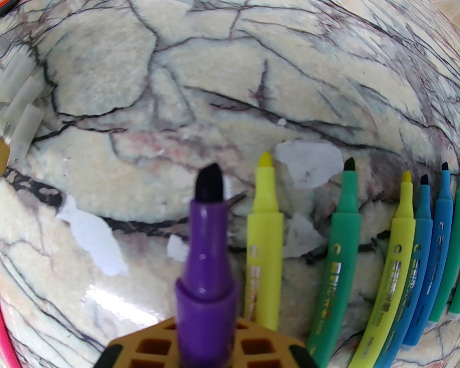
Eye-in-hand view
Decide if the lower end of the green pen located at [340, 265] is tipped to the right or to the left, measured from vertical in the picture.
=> to the left
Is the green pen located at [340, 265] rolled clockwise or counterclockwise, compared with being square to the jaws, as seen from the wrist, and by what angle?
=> 9° clockwise
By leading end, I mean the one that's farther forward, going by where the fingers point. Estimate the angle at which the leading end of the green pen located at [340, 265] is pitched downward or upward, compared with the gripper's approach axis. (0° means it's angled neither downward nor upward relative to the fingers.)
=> 55° upward
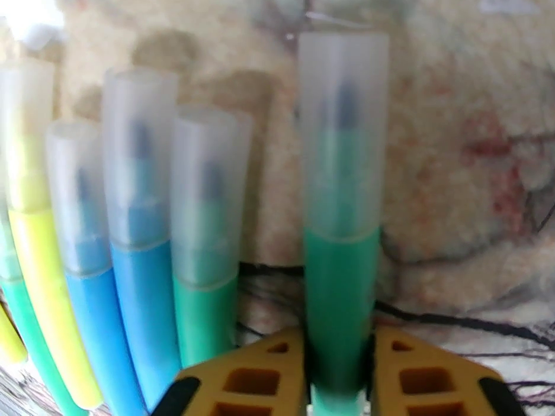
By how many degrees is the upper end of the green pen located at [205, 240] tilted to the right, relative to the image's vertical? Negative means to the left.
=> 3
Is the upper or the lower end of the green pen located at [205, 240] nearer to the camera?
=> the upper end
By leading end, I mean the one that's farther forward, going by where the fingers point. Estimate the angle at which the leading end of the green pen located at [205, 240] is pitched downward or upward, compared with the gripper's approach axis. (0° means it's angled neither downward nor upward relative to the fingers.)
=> 69° upward
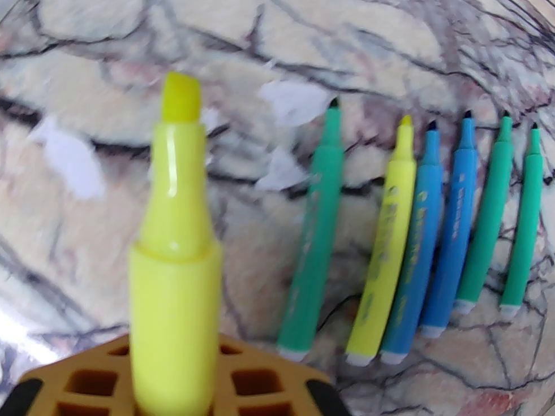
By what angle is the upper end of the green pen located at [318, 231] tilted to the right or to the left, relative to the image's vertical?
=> 10° to the right
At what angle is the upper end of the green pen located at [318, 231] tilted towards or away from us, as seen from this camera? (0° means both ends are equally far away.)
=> 7° away from us
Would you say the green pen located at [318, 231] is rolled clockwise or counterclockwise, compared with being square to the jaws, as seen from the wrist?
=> clockwise
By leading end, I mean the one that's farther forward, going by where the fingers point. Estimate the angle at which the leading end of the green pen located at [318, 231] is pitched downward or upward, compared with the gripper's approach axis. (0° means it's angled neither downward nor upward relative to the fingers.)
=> 45° upward
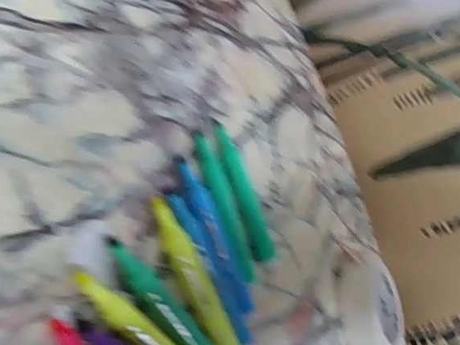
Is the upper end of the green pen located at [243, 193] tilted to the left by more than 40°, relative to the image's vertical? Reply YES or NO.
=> NO
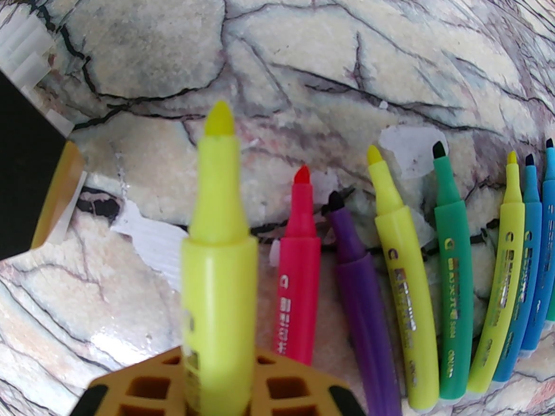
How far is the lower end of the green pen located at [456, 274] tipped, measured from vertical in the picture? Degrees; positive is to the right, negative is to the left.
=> 2
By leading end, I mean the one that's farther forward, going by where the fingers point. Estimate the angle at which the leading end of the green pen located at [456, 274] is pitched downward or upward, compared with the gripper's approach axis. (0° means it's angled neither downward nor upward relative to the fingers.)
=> 50° upward
